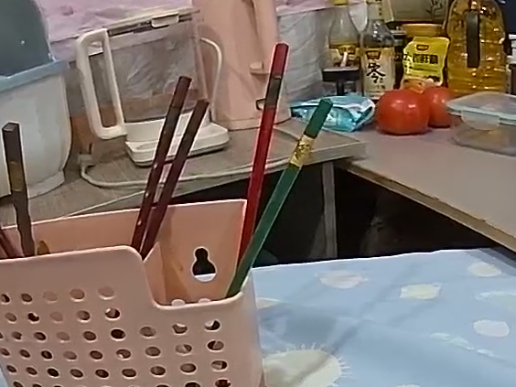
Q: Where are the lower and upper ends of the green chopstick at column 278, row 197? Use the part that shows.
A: column 230, row 298 and column 329, row 98
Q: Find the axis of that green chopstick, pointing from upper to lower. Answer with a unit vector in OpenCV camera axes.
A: [-0.40, 0.87, 0.28]
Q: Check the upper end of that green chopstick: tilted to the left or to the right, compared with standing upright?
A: Right
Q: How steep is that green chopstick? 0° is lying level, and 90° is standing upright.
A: 60 degrees
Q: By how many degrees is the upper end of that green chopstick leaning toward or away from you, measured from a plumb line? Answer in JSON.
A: {"direction": "none", "degrees": 0}
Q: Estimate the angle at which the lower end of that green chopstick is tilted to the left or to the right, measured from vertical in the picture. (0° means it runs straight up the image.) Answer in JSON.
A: {"direction": "left", "degrees": 26}
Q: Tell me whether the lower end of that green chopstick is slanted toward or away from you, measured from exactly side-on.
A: Away
